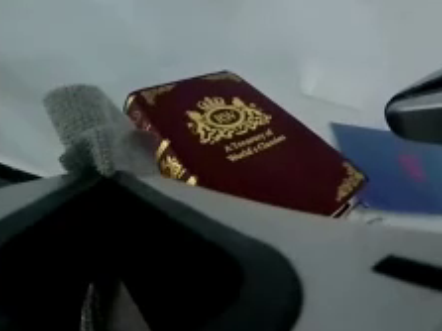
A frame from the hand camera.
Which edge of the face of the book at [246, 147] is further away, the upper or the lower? Upper
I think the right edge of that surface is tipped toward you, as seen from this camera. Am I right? No
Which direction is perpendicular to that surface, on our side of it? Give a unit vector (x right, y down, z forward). [0.24, -0.65, -0.72]
